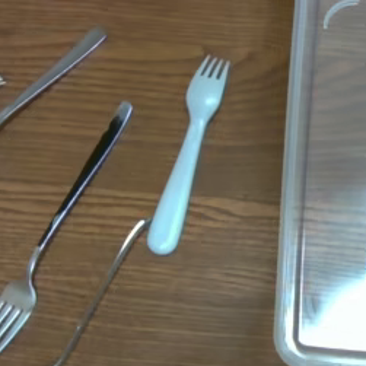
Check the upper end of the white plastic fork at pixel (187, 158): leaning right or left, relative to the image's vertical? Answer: Right.
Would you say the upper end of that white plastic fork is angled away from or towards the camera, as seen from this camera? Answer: Away from the camera.
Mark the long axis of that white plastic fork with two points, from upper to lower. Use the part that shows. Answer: (217, 57) and (158, 254)
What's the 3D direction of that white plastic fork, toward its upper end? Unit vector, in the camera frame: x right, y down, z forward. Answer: [0.28, -0.92, 0.28]
